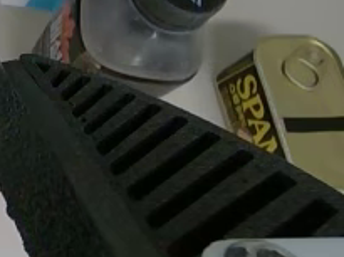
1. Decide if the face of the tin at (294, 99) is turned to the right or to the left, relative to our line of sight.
to the right
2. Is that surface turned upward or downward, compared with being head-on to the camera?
upward
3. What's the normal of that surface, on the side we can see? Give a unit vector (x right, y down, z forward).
x=0.47, y=-0.28, z=-0.84
